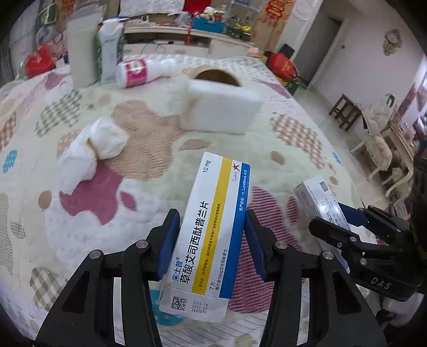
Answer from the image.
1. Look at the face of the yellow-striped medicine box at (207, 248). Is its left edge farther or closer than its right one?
Closer.
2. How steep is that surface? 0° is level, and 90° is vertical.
3°.
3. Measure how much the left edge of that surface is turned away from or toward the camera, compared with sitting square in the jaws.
Toward the camera by 10°.
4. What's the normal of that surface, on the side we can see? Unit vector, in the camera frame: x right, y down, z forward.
x=0.20, y=-0.55, z=-0.81
